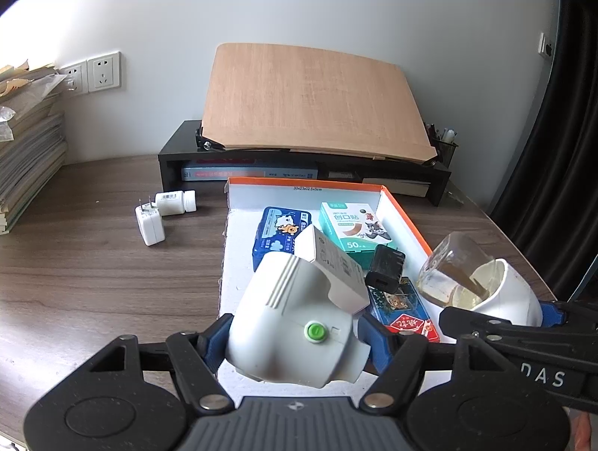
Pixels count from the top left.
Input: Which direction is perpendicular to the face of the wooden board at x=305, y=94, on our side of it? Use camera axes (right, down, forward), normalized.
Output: [0.18, -0.32, -0.93]
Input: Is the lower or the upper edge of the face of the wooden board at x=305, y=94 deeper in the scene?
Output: The upper edge.
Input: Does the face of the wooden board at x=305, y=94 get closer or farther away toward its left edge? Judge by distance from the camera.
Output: Closer.
